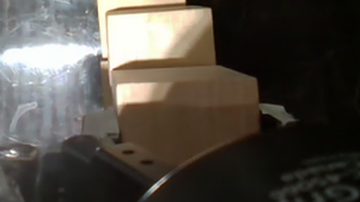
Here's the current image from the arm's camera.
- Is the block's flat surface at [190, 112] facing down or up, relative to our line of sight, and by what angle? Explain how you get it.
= Normal (right, down, forward): x=0.10, y=0.07, z=-0.99
Result: Down by 5 deg
